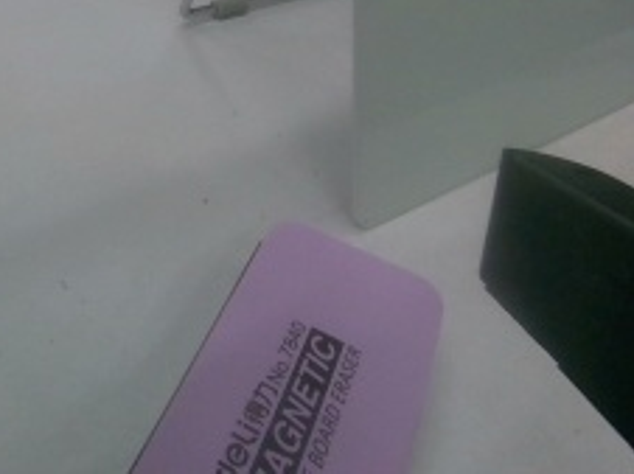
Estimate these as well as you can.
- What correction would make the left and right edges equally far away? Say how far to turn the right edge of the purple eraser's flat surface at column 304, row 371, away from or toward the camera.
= turn it 17 degrees toward the camera
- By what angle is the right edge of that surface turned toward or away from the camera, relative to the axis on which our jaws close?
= 5 degrees away from the camera
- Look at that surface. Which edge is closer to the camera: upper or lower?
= the lower edge
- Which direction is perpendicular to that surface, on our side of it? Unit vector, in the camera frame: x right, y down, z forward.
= x=0.27, y=-0.64, z=-0.73
